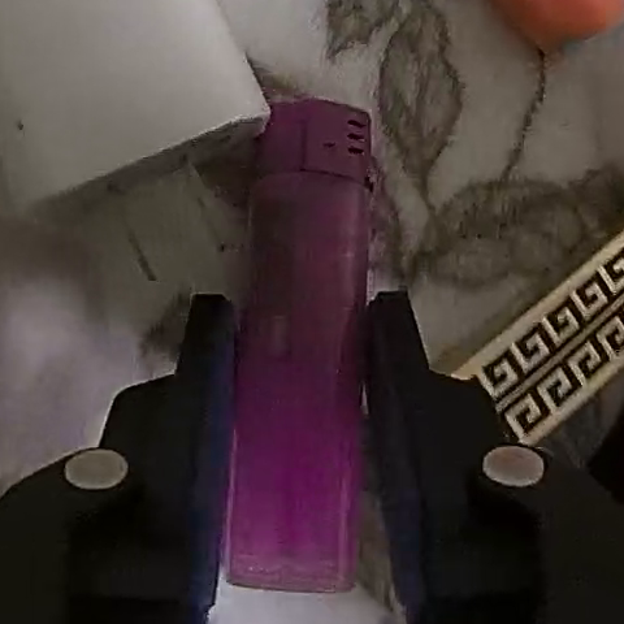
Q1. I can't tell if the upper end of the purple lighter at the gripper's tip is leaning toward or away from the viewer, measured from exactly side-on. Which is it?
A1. Away.

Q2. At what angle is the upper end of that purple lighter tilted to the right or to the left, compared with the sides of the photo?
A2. 4 degrees right.

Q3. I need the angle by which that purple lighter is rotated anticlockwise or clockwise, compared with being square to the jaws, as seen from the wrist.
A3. 5 degrees clockwise.

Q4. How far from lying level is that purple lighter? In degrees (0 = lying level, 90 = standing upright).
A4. 8 degrees.

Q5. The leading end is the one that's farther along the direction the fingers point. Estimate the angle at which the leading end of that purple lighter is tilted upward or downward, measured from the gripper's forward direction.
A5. 50 degrees up.

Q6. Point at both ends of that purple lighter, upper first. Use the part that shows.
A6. <318, 100> and <284, 590>

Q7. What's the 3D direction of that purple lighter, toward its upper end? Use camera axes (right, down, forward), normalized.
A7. (0.06, -0.98, 0.18)

